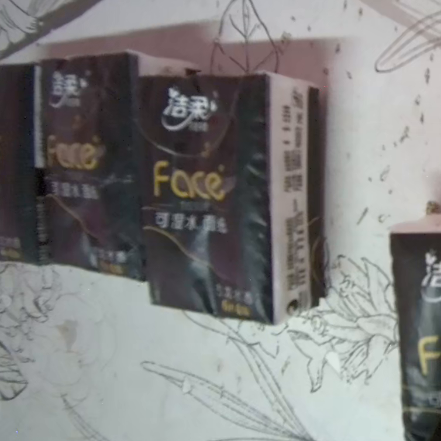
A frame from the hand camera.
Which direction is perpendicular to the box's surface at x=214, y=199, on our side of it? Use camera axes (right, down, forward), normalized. (-0.80, 0.10, -0.59)
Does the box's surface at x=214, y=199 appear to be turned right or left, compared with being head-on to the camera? Left.
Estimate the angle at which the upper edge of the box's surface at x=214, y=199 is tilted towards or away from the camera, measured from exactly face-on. Towards by 7°.
